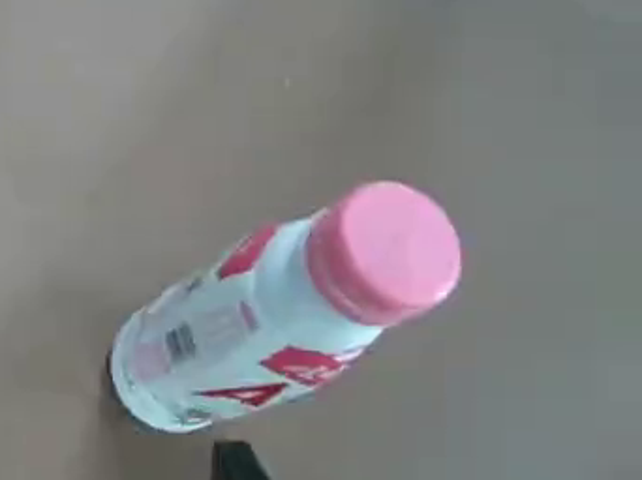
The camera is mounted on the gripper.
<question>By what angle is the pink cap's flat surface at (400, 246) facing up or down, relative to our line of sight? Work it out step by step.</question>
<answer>Normal (right, down, forward): [0.50, -0.28, -0.82]
Result: up by 20 deg</answer>
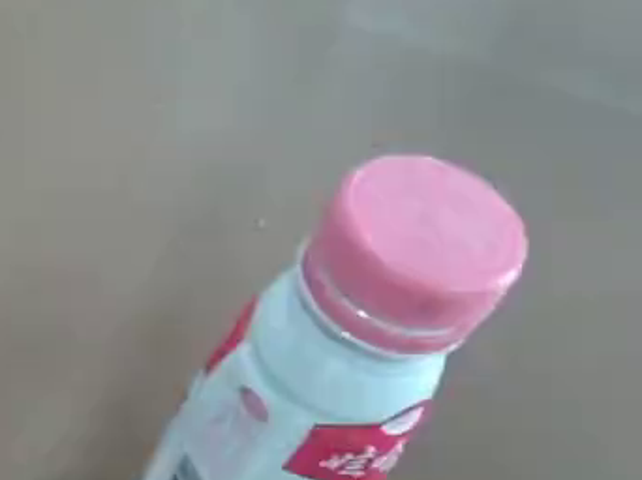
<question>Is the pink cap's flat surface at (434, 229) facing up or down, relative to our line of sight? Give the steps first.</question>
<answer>Normal (right, down, forward): [0.36, -0.63, -0.69]
Result: up</answer>
